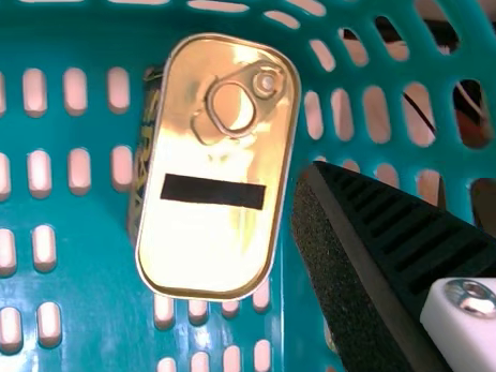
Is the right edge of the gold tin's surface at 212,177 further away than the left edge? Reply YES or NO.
YES
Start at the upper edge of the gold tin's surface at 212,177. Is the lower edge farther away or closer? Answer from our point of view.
farther away
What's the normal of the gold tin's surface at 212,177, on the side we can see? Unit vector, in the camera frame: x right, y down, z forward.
x=0.38, y=0.17, z=-0.91
